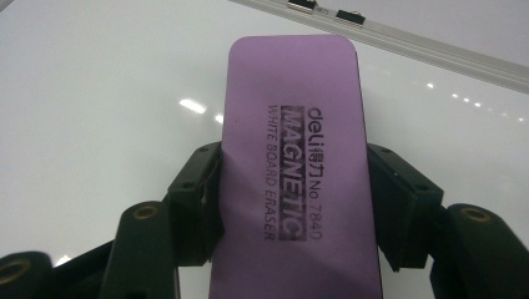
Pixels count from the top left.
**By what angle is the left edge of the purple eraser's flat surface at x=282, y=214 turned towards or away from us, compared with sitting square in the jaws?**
6 degrees away

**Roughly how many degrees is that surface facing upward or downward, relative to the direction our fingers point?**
34 degrees up

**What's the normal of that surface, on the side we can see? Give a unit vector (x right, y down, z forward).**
[-0.09, -0.27, -0.96]

